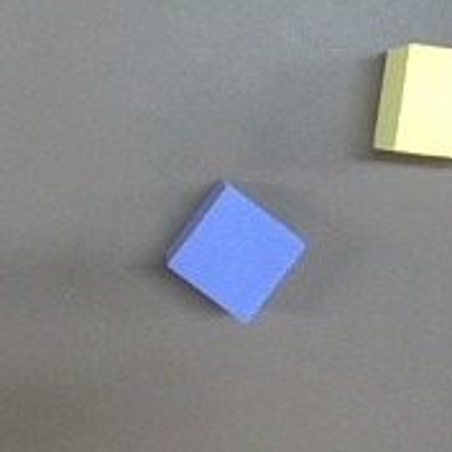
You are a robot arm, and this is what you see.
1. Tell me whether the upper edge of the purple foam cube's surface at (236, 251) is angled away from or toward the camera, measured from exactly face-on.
toward
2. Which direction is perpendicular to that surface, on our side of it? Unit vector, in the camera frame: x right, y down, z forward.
(0.04, 0.12, -0.99)
